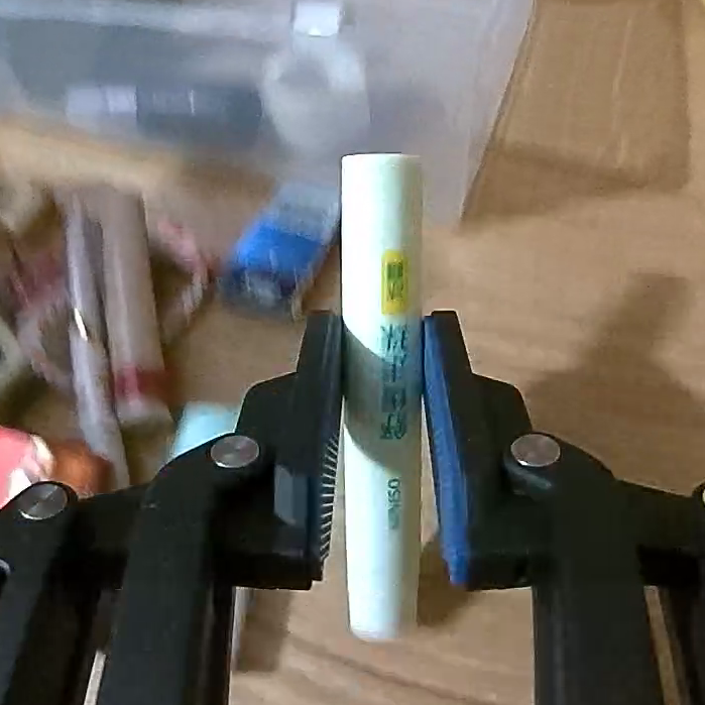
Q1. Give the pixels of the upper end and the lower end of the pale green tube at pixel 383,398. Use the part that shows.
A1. 382,153 and 383,638

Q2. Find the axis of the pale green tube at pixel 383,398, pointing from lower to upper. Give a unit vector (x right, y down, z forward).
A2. (-0.01, -0.95, -0.31)

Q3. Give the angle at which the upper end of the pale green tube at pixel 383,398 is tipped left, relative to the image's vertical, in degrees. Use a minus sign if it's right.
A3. 0

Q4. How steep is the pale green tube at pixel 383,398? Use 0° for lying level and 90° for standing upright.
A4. 46°

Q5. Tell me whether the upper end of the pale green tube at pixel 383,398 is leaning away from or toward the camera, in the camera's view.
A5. Toward

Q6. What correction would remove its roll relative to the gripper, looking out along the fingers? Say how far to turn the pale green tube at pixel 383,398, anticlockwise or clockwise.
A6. Turn it clockwise by 1°

